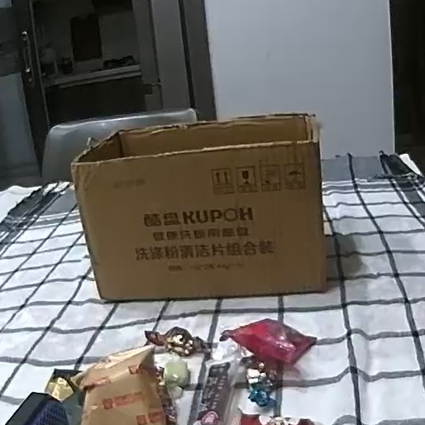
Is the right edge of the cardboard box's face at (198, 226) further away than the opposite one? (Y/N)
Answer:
N
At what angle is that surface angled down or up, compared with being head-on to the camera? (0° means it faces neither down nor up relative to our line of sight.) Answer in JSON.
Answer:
{"direction": "down", "degrees": 24}
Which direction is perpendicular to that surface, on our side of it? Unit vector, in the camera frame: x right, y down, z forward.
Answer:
(-0.15, 0.38, -0.91)
